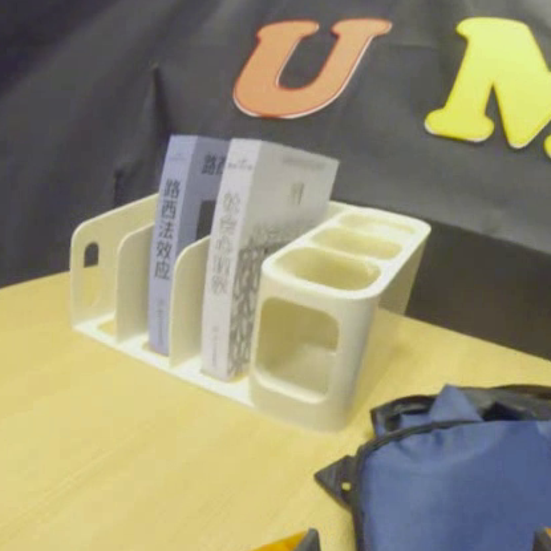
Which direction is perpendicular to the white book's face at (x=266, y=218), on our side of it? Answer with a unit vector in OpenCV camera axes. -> [0.86, 0.22, -0.46]
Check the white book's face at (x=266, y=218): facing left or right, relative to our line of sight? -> right
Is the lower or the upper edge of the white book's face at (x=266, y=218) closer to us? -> the upper edge
